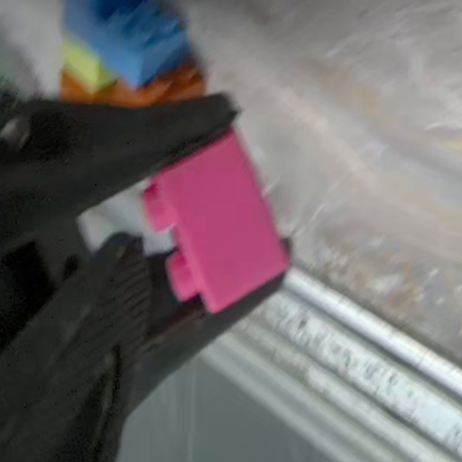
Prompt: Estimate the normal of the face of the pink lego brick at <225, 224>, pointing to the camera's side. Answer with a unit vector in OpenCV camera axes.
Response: [0.11, 0.25, -0.96]

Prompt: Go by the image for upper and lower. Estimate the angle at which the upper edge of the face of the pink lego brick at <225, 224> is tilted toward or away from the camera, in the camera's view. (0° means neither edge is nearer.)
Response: 14 degrees toward

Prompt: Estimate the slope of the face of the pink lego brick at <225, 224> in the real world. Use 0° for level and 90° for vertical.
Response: 56 degrees

